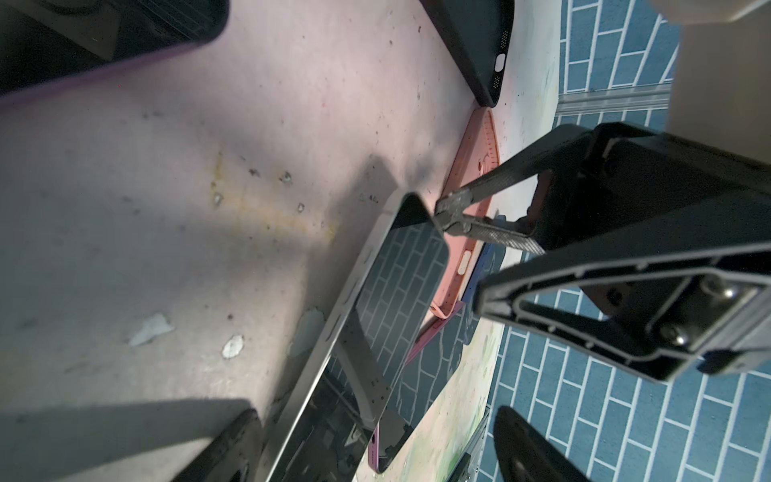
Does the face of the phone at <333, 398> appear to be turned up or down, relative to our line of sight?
down
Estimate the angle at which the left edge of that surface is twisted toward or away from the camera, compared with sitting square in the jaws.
44 degrees toward the camera
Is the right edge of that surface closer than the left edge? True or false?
false
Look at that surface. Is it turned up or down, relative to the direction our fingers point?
up
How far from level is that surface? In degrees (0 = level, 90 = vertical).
9 degrees
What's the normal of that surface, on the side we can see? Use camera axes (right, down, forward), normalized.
x=0.73, y=0.14, z=-0.67
